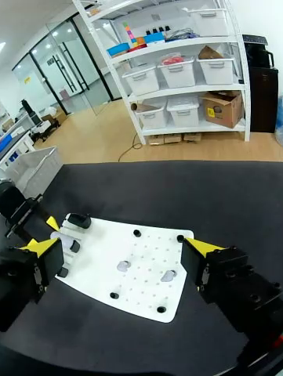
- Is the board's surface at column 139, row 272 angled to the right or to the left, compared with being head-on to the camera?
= left
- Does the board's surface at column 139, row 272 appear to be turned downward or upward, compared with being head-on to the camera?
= up
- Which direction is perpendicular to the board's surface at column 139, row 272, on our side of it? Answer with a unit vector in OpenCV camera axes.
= x=-0.30, y=-0.63, z=-0.72
